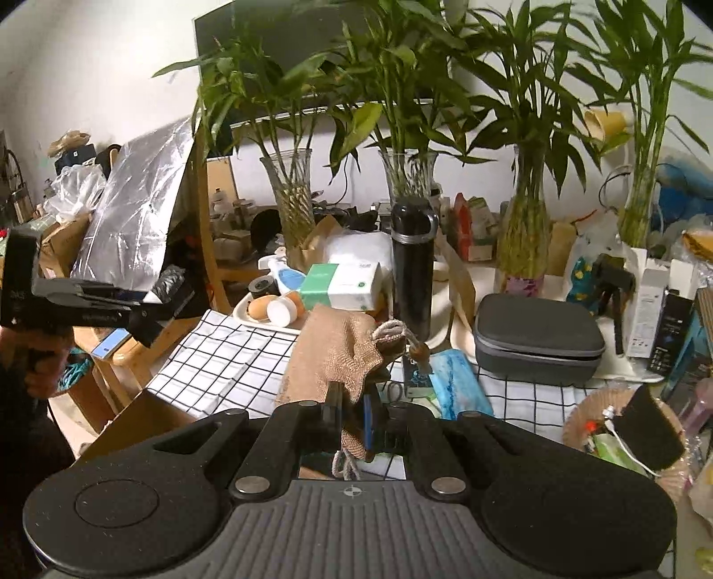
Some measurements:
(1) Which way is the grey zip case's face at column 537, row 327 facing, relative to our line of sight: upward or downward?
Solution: Up.
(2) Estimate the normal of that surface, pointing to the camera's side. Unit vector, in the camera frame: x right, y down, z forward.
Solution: x=-0.13, y=-0.87, z=-0.47
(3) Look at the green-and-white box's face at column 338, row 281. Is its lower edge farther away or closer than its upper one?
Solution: Closer.
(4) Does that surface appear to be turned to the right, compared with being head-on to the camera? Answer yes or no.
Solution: No.
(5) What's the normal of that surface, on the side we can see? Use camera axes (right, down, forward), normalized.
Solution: x=-0.21, y=-0.74, z=-0.64
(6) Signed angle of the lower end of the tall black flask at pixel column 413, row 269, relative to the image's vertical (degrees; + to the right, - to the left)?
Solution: 0
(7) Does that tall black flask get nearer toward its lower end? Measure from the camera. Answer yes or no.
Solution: No.
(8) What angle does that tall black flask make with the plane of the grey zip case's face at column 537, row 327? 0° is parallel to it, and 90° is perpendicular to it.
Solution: 84 deg.
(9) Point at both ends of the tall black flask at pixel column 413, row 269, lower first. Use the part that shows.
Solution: column 412, row 341 and column 412, row 197
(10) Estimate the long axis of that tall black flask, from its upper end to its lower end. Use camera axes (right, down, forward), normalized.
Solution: x=0.09, y=0.83, z=0.55
